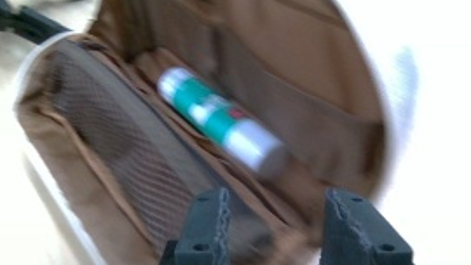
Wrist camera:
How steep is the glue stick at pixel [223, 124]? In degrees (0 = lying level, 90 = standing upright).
2 degrees
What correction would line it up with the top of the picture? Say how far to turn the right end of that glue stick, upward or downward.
Turn it up by 39 degrees
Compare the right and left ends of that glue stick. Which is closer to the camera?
Right
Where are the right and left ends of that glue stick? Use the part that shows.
[281, 170] and [161, 75]
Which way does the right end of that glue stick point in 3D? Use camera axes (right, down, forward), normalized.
[0.65, 0.51, -0.56]
